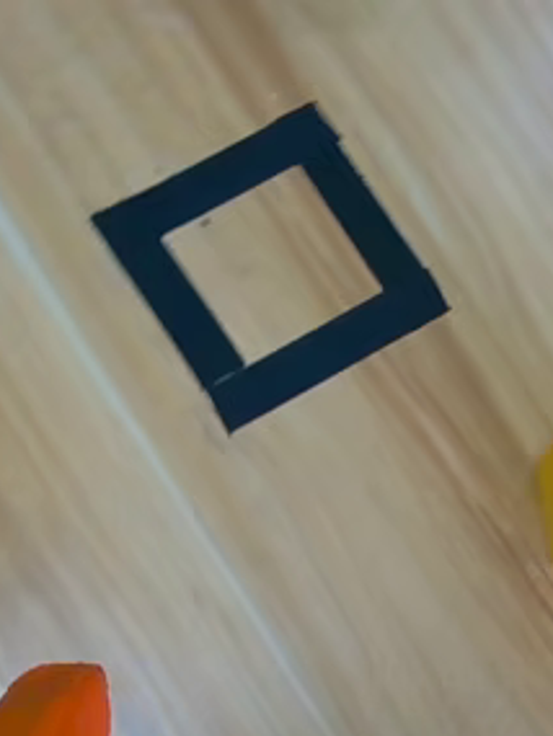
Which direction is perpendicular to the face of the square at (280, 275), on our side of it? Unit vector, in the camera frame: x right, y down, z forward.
x=0.03, y=-0.37, z=-0.93
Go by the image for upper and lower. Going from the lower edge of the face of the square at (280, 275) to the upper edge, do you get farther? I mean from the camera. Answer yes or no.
Yes.
